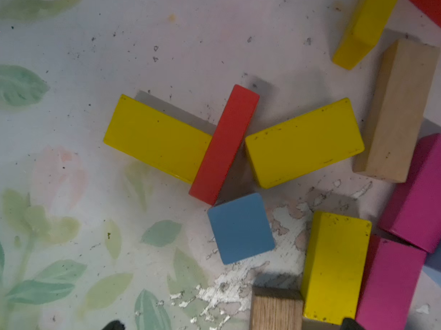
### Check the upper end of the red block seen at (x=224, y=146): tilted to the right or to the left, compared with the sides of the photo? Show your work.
Ends: upper (x=248, y=89); lower (x=201, y=200)
Result: Right.

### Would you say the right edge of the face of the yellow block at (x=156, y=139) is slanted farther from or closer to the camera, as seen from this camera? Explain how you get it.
Normal (right, down, forward): x=-0.08, y=-0.01, z=-1.00
Result: Closer.

